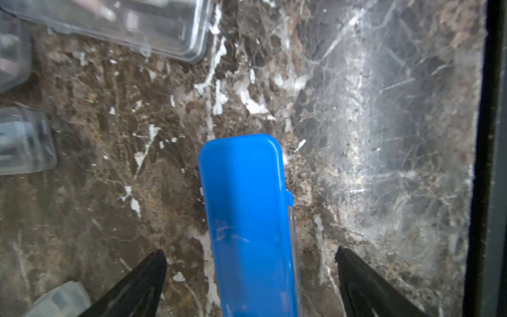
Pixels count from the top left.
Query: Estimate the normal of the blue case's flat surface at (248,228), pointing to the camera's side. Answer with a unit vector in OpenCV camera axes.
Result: [-0.15, 0.18, -0.97]
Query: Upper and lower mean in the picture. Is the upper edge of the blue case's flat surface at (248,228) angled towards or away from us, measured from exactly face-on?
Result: towards
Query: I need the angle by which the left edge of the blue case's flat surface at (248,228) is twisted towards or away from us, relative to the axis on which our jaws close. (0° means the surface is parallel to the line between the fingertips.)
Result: 9° away
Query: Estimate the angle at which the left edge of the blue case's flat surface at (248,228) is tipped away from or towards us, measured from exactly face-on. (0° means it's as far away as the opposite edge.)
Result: 12° away
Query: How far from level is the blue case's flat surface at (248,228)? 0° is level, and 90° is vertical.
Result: 1°
